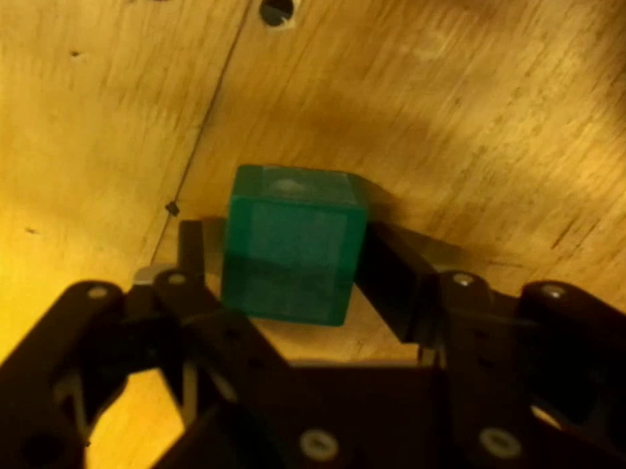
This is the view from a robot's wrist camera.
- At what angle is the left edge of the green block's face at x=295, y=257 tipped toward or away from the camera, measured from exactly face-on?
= 3 deg toward
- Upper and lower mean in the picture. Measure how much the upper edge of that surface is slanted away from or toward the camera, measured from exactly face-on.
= 24 deg toward
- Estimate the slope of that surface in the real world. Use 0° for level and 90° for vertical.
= 5 deg
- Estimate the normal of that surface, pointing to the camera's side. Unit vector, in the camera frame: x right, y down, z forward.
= x=0.09, y=0.36, z=-0.93
